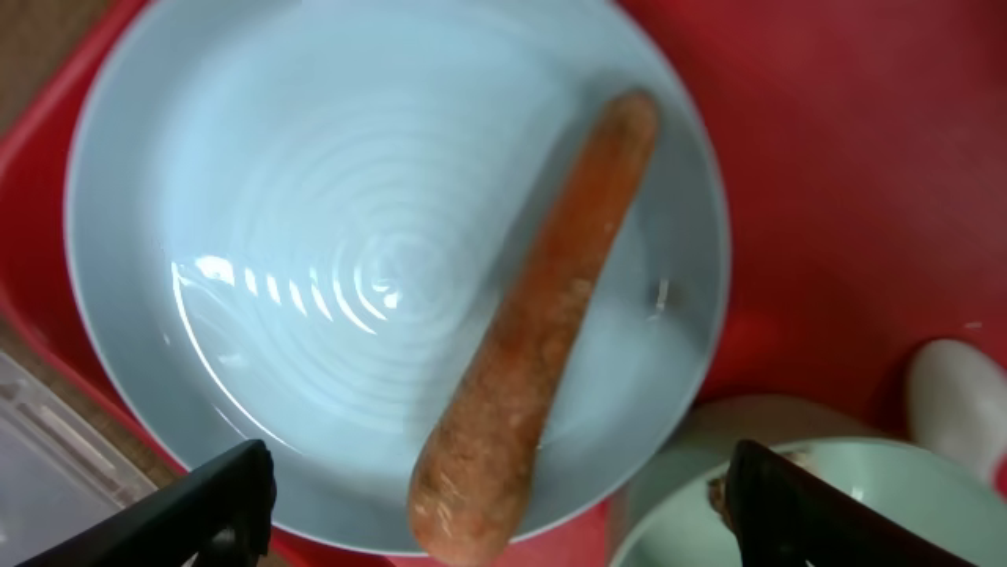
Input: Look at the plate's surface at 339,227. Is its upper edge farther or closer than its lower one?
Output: closer
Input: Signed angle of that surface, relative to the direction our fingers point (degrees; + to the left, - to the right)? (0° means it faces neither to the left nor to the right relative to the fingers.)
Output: -1
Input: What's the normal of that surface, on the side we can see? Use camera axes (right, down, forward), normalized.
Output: x=0.01, y=0.28, z=-0.96
